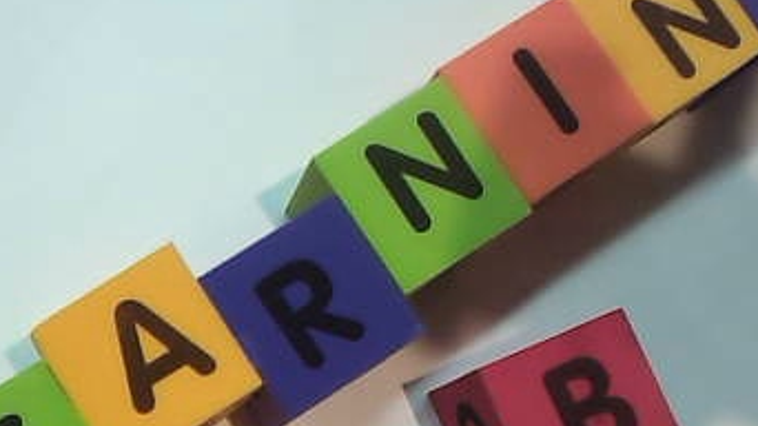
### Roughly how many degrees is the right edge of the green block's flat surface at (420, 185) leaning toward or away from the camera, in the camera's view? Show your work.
Normal (right, down, forward): [0.25, -0.31, -0.92]
Result: 18 deg away

